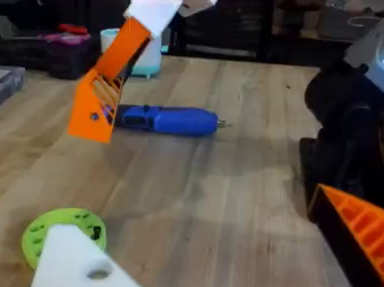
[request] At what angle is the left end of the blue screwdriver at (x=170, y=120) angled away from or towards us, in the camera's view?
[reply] away by 8°
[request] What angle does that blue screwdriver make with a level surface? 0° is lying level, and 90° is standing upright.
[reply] 1°
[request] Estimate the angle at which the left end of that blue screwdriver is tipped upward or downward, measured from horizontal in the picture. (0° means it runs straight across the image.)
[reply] up by 5°
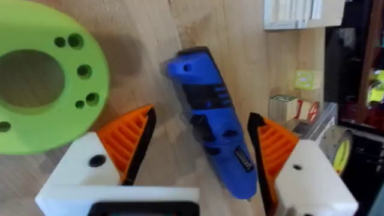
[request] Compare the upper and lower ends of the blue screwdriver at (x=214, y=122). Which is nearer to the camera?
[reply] upper
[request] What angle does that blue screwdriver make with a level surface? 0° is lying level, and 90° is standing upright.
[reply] 6°
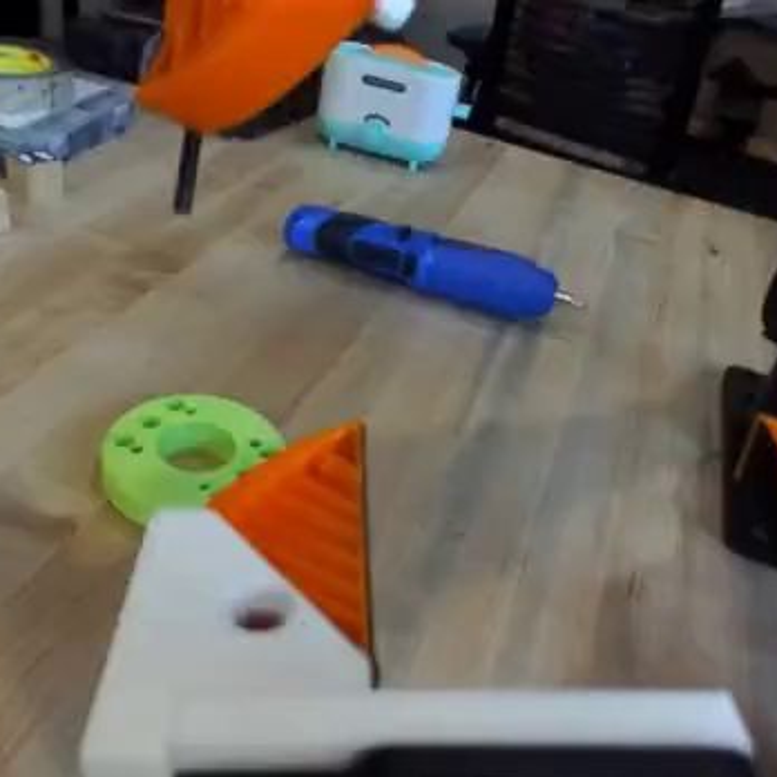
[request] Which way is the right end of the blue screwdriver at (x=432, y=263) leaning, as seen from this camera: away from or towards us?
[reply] towards
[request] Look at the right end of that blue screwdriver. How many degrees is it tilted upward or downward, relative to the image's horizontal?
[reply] down by 17°
